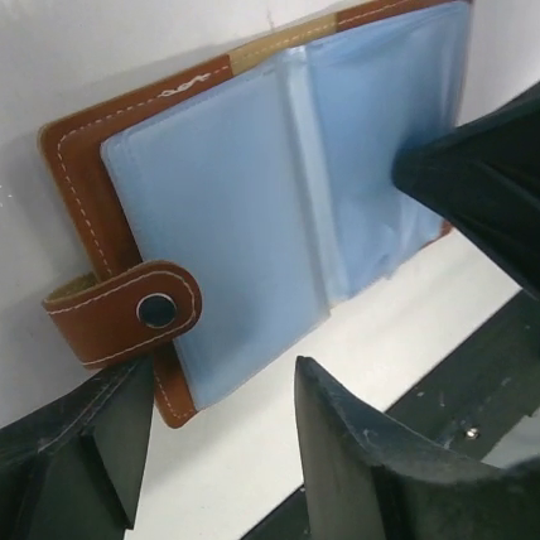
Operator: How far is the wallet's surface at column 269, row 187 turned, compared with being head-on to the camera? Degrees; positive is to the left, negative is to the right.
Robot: -39
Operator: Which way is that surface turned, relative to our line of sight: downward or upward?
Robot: downward
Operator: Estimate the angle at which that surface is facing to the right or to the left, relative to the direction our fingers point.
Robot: to the right by 39 degrees
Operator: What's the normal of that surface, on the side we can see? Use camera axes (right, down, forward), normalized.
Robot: (0.61, 0.29, -0.73)
